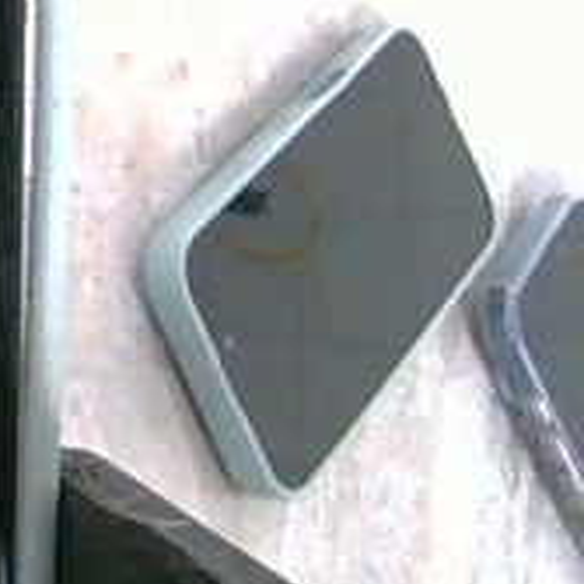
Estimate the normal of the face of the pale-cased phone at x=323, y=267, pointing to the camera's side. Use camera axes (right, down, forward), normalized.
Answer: [0.85, -0.08, -0.51]
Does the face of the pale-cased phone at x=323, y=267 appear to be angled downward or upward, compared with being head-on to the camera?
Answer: up
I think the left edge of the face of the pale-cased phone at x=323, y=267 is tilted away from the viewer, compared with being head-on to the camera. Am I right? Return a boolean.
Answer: false
